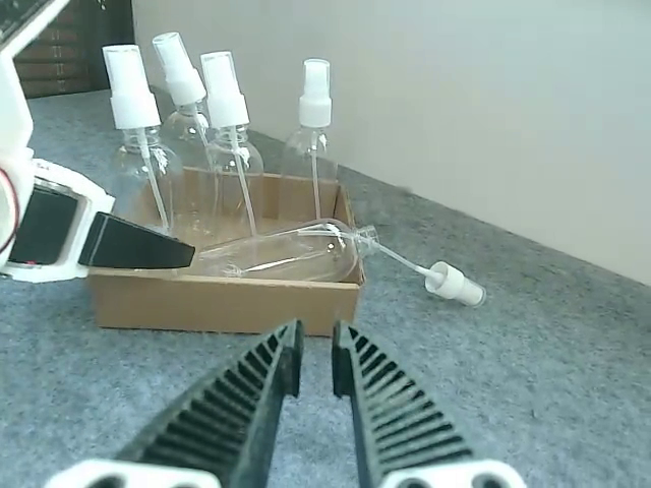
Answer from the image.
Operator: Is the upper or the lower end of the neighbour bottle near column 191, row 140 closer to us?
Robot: upper
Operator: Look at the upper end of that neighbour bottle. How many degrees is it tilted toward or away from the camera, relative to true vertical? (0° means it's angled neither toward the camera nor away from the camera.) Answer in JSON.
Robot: {"direction": "toward", "degrees": 14}
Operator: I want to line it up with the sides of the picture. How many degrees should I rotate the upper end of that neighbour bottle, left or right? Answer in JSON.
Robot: {"turn": "right", "degrees": 9}
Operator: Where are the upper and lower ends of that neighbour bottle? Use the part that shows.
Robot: column 175, row 32 and column 206, row 237
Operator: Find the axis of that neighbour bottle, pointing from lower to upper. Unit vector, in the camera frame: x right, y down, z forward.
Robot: x=0.09, y=-0.68, z=-0.73
